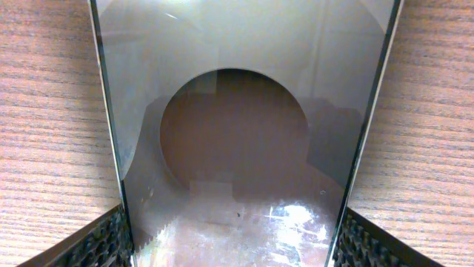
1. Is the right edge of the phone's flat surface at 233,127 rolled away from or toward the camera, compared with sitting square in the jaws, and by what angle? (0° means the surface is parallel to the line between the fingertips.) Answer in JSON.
{"direction": "toward", "degrees": 1}
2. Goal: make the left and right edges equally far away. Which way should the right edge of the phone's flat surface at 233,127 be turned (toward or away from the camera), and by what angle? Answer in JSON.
{"turn": "away", "degrees": 2}
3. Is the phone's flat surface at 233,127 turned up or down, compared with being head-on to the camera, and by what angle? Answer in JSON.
{"direction": "down", "degrees": 19}
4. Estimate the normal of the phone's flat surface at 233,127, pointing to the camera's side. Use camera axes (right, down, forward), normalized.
[-0.02, 0.35, -0.94]
